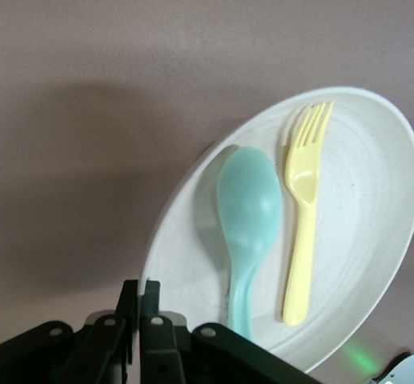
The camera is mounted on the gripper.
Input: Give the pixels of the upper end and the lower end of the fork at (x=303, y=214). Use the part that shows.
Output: (x=307, y=103) and (x=299, y=328)
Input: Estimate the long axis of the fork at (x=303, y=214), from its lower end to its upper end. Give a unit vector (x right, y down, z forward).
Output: [-0.10, -0.91, -0.41]
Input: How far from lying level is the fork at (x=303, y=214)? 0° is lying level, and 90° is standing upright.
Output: 3 degrees.
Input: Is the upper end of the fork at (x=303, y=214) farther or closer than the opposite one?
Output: Closer.
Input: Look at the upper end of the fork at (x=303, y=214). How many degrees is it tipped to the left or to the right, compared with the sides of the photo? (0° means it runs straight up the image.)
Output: 2 degrees to the right.
